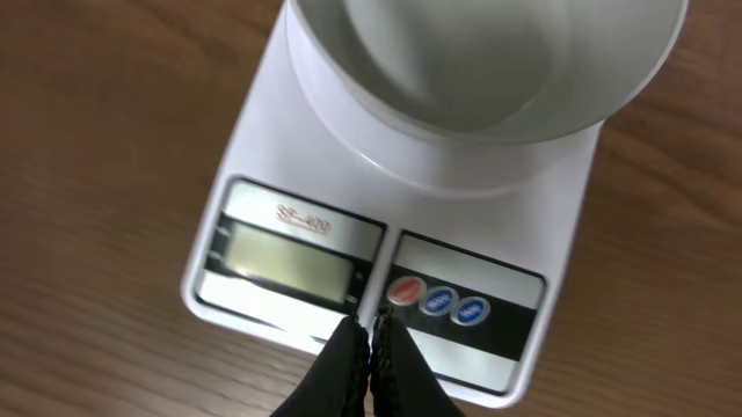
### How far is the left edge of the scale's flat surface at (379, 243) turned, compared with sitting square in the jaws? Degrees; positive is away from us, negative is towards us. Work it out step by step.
Normal (right, down, forward): (0.04, 0.00, -1.00)
Line between the fingertips: (1.00, 0.01, -0.01)
Result: -3

